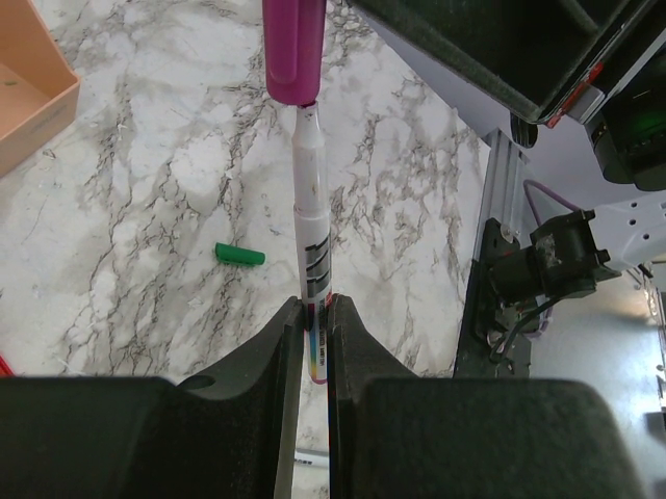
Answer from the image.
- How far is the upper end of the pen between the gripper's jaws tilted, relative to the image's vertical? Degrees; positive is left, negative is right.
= 2
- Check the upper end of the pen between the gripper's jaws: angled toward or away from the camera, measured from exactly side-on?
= Toward the camera
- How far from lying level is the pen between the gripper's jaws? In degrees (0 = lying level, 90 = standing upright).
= 50 degrees
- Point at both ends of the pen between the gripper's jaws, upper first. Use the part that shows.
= <309, 102> and <318, 383>
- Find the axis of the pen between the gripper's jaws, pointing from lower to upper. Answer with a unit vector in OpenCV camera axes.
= (0.01, -0.74, -0.67)
